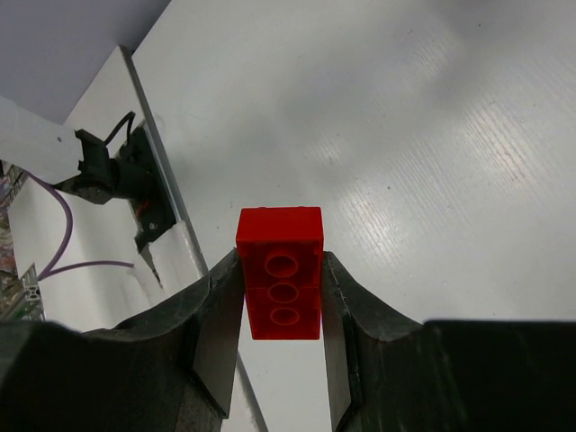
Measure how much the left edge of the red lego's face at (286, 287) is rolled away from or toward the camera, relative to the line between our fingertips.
1 deg toward
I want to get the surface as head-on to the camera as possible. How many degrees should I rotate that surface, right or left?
0 deg
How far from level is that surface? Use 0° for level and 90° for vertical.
52 deg
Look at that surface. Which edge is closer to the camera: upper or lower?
Upper
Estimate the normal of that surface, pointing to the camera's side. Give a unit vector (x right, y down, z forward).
[0.00, 0.61, -0.79]
